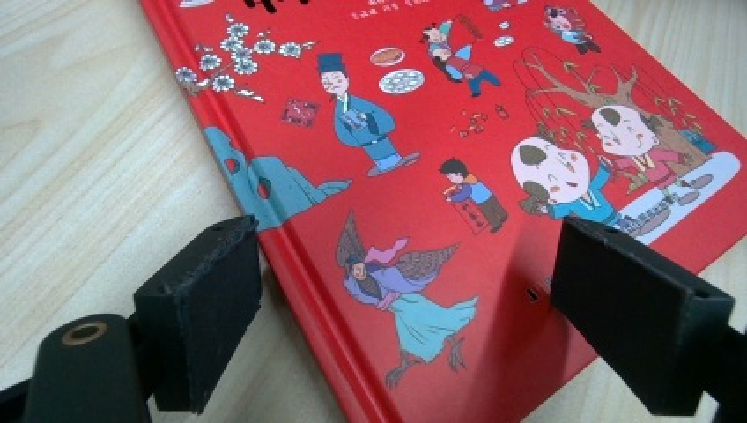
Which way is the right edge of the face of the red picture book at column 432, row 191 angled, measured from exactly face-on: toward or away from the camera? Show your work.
Normal (right, down, forward): [0.12, -0.44, -0.89]
Result: Away
